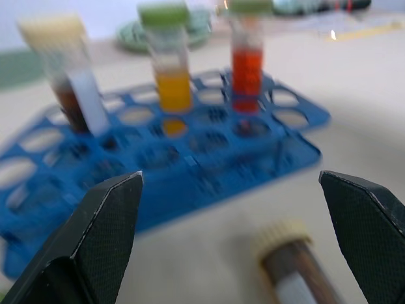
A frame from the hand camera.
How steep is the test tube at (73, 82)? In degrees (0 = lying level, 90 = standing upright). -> 89 degrees.
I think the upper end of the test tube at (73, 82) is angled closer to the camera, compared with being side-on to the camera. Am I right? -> Yep.
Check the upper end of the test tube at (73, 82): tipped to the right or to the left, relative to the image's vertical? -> Left.
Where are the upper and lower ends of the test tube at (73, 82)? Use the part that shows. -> (46, 17) and (95, 136)
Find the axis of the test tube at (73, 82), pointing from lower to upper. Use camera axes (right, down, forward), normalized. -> (-0.07, -0.79, -0.61)
